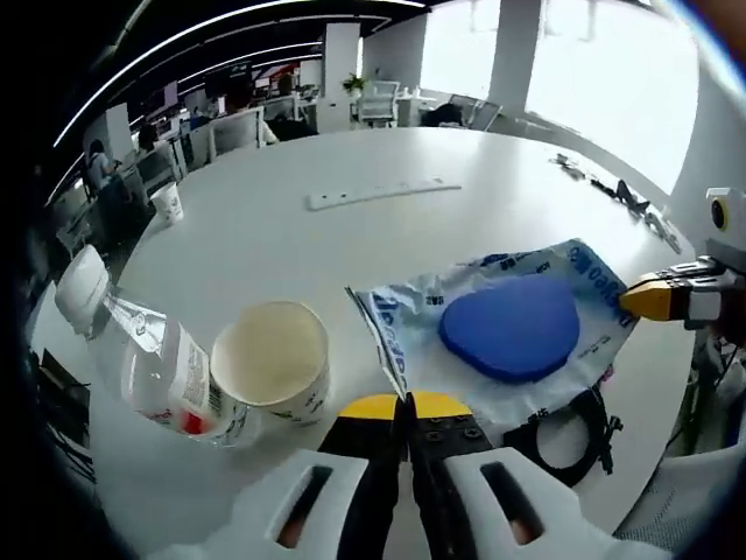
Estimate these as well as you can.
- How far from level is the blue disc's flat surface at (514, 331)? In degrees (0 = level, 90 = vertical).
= 6°
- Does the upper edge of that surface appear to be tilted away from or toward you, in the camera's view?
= away
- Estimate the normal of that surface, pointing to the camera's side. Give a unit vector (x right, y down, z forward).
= x=-0.12, y=-0.70, z=-0.70
